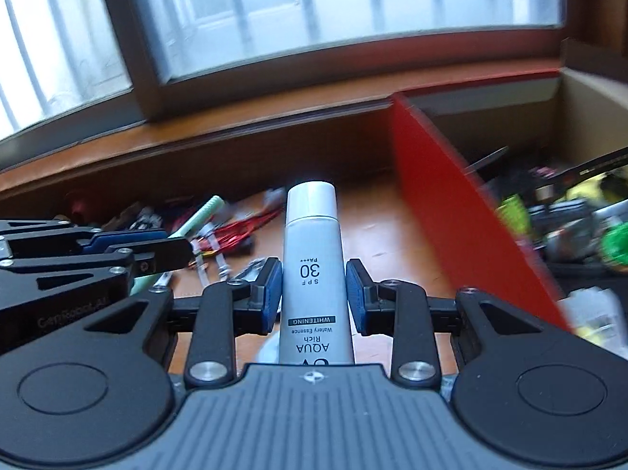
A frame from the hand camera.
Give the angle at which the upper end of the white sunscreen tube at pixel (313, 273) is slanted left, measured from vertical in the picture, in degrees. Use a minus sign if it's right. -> 2
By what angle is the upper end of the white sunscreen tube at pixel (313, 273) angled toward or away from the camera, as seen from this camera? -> 38 degrees away.
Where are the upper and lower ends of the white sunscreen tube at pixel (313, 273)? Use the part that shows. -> (310, 181) and (316, 365)
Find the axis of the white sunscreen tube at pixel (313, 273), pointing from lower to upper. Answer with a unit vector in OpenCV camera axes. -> [-0.03, -0.75, 0.66]
